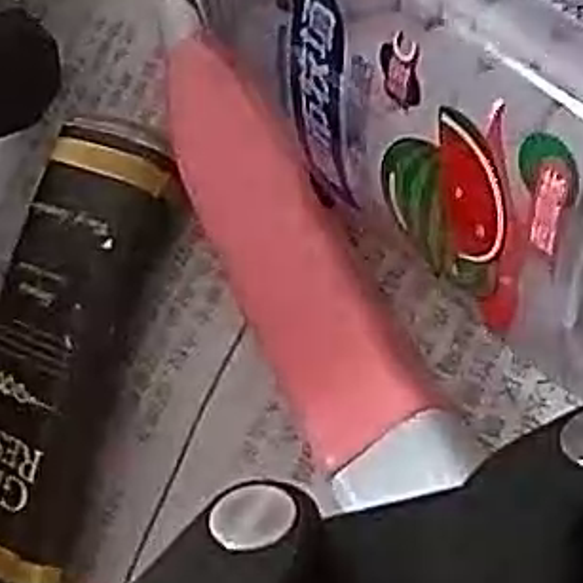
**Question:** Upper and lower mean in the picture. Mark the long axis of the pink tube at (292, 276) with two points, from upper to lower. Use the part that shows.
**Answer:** (195, 33) and (412, 509)

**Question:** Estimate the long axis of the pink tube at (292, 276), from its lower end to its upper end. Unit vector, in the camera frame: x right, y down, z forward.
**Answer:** x=-0.35, y=-0.78, z=0.51

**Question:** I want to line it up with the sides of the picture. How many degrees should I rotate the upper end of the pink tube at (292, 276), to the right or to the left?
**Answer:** Turn it 25 deg right

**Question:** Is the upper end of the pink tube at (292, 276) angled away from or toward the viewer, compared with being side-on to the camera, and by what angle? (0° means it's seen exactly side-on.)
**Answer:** 33 deg away

